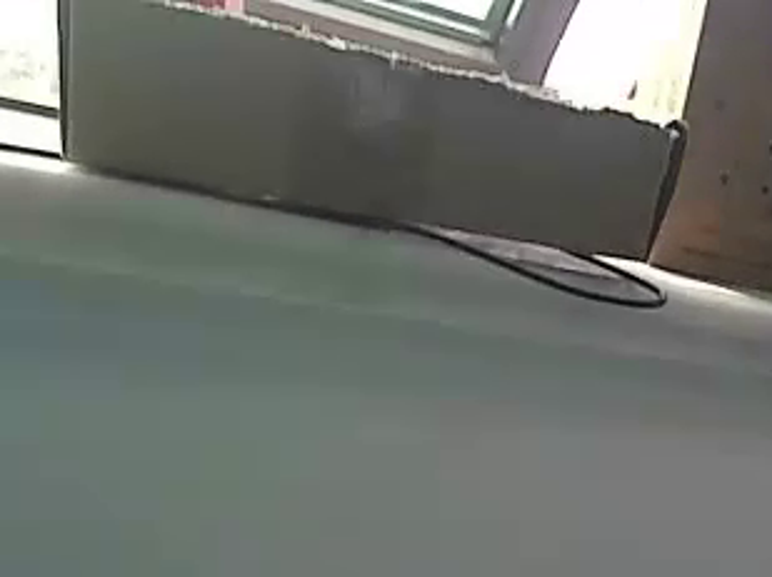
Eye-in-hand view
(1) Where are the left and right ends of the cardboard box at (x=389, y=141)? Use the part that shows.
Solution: (x=64, y=74) and (x=666, y=202)
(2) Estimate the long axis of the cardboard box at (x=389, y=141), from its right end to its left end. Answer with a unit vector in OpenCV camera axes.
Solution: (-0.98, -0.11, -0.16)
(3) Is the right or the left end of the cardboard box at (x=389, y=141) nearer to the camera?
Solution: Left.
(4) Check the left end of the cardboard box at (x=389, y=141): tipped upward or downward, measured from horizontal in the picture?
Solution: Up.
